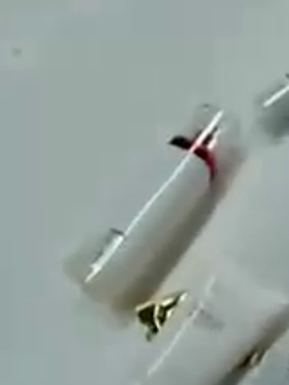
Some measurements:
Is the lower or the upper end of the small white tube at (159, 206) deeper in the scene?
upper
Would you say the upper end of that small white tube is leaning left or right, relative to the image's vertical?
right
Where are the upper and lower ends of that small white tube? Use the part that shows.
(223, 113) and (92, 296)
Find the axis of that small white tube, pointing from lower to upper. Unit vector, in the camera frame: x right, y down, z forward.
(0.57, -0.77, 0.30)
